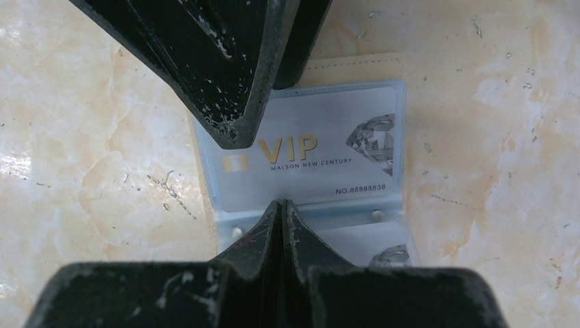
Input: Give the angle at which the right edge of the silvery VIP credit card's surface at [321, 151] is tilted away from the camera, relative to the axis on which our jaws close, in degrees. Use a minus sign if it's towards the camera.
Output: 4
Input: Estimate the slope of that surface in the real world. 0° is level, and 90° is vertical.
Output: 8 degrees
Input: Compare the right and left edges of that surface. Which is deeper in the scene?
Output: right
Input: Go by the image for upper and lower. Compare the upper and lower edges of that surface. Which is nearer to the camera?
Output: upper
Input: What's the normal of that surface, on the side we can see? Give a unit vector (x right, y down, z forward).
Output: (0.07, 0.31, -0.95)
